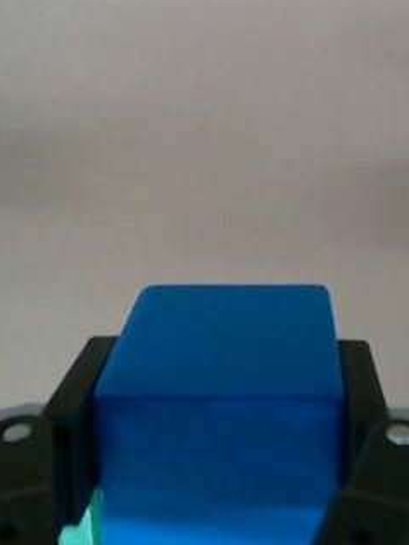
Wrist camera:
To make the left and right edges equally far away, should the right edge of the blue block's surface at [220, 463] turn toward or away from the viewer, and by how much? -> Turn it 8° away from the viewer.
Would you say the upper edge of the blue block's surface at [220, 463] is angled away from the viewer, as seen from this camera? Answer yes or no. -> No.
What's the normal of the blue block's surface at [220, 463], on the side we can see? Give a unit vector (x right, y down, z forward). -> [-0.14, 0.29, -0.95]
